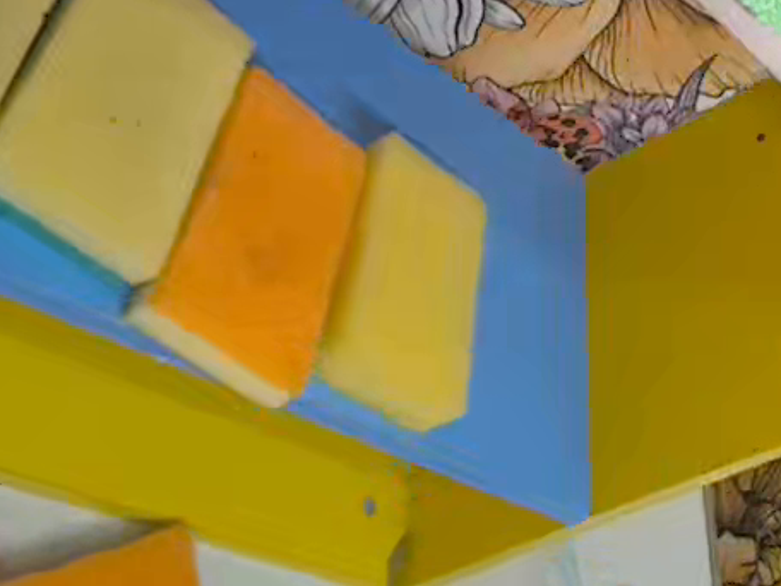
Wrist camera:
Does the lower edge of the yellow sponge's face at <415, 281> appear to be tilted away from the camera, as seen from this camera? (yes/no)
No
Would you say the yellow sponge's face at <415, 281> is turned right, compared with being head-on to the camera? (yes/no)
Yes
